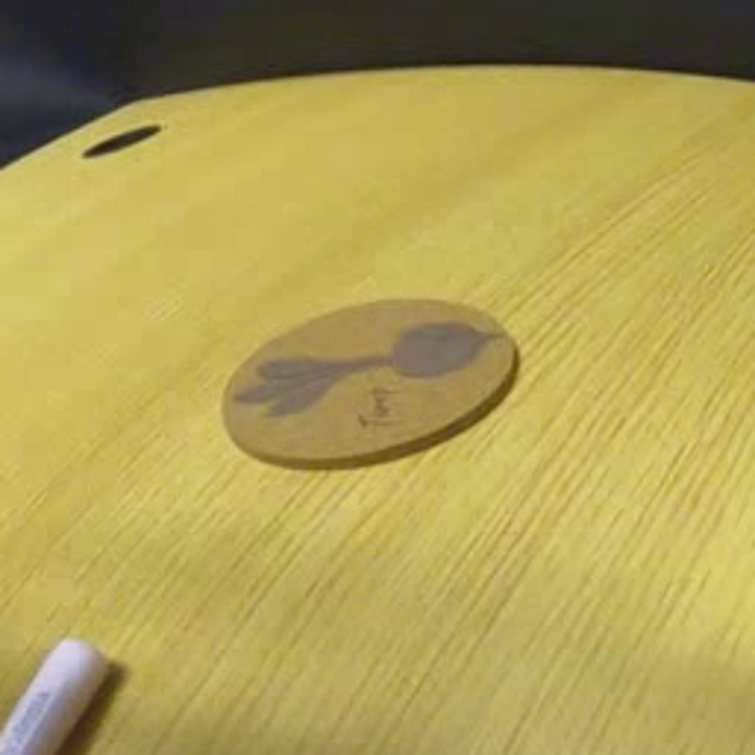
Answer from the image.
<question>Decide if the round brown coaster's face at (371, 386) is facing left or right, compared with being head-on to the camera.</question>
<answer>left</answer>
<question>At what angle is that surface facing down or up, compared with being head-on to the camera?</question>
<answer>up by 55 degrees</answer>
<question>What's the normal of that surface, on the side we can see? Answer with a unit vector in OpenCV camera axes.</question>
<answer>[-0.23, -0.80, -0.55]</answer>
